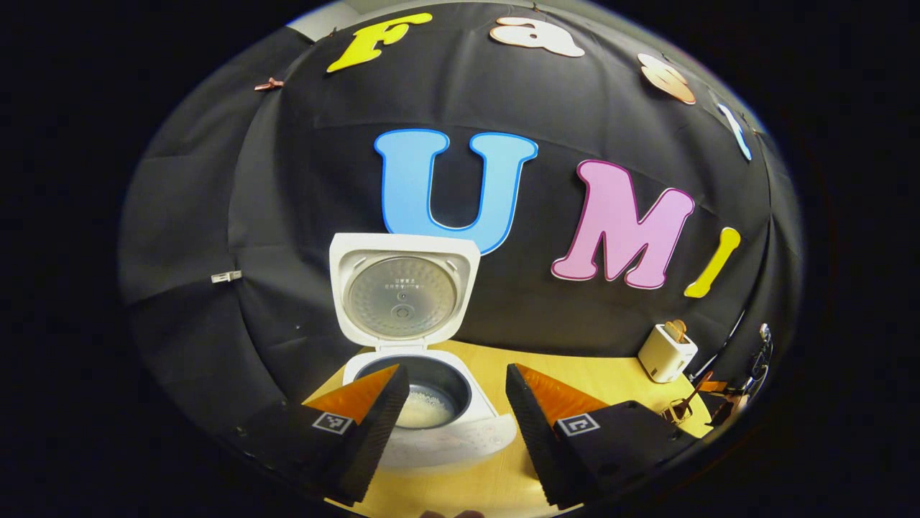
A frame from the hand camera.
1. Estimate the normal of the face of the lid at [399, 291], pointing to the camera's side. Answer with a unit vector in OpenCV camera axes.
(0.32, 0.43, -0.84)
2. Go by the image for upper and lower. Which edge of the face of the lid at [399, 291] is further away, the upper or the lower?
lower
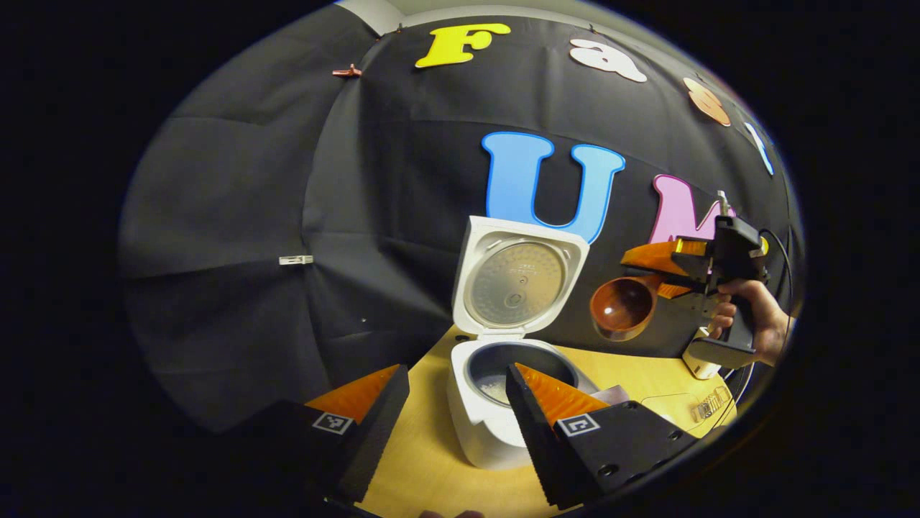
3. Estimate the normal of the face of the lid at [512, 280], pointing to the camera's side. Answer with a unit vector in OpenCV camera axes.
(0.18, 0.39, -0.90)
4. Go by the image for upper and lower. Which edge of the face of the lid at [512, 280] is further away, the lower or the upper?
lower
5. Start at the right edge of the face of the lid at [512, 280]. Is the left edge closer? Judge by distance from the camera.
yes
